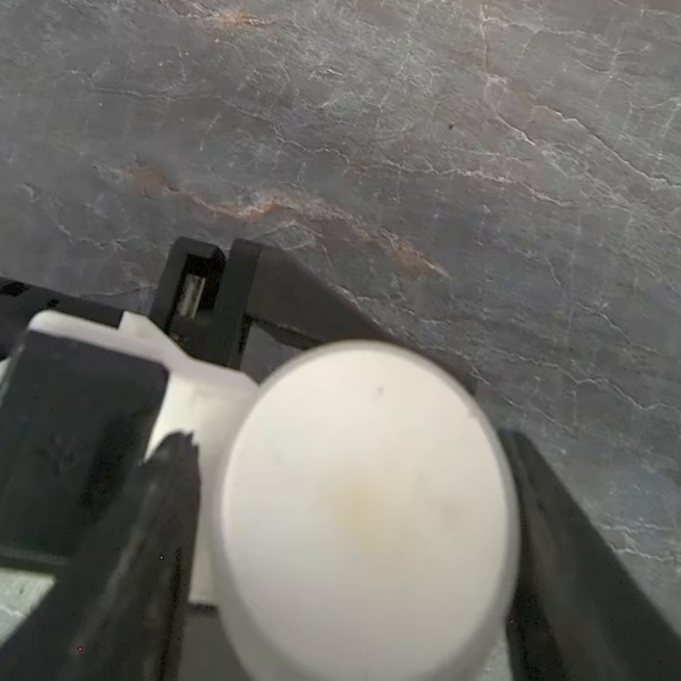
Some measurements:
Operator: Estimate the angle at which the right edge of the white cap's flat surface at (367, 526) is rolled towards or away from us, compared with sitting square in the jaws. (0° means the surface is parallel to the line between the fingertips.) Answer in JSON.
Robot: {"direction": "none", "degrees": 0}
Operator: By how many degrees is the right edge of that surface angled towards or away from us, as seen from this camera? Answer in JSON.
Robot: {"direction": "away", "degrees": 3}
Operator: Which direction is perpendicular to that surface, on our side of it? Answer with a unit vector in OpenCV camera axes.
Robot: x=0.01, y=-0.20, z=-0.98
